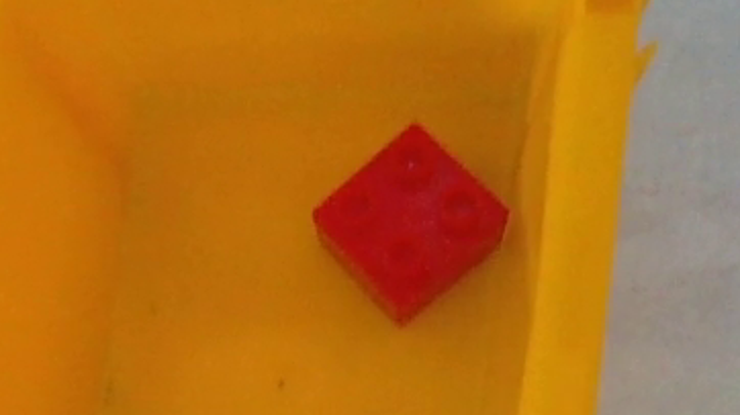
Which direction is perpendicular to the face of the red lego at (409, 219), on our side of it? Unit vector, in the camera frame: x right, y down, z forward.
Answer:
x=0.01, y=-0.29, z=-0.96
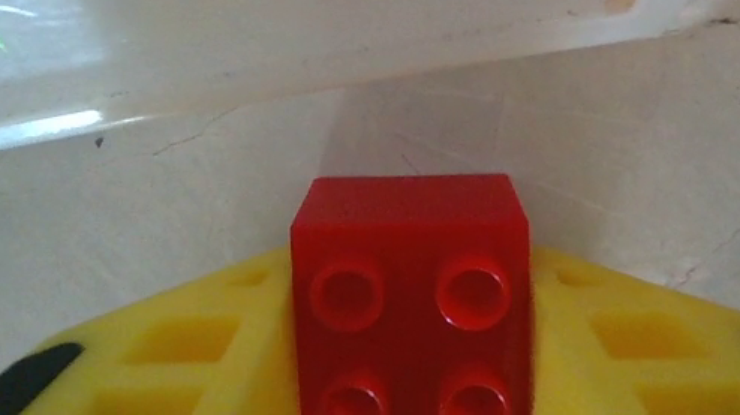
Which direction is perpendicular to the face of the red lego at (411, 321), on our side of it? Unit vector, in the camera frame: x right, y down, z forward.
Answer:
x=-0.09, y=0.29, z=-0.95
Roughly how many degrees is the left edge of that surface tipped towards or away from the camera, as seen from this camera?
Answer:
Away by 2°.
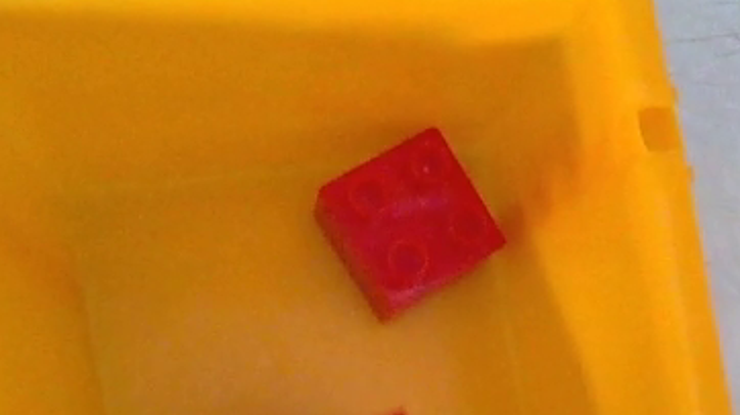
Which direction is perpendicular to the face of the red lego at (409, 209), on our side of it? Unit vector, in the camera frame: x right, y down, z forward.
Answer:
x=0.13, y=-0.20, z=-0.97
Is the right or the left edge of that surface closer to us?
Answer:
Left.
